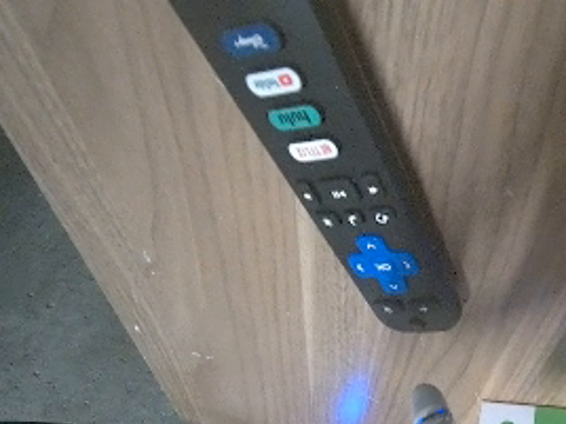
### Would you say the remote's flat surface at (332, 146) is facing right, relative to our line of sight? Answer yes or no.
No

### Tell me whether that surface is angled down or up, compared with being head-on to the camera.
Down

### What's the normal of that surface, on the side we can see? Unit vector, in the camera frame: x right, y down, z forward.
(-0.37, 0.67, -0.65)

